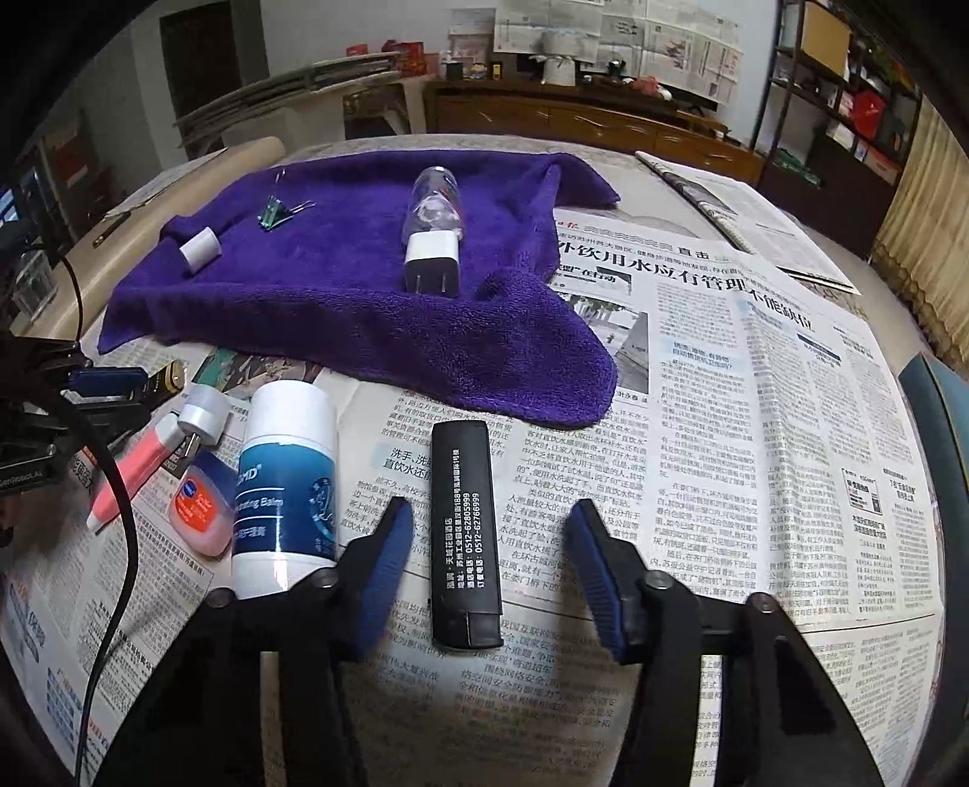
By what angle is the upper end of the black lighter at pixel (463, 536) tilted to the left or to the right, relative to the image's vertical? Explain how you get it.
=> Ends: upper (460, 419); lower (469, 651)
Result: 2 degrees left.
